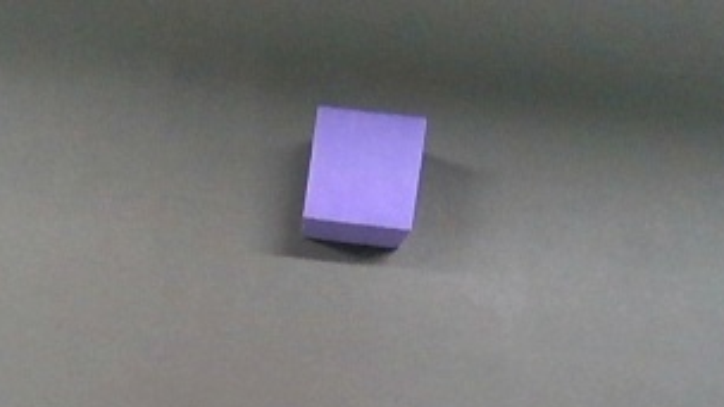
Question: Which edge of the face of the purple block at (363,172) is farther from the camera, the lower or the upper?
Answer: upper

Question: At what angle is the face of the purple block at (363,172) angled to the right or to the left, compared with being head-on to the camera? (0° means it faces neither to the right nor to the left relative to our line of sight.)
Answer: right by 4 degrees

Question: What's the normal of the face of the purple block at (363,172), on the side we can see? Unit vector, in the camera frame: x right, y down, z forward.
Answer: (0.07, -0.19, -0.98)

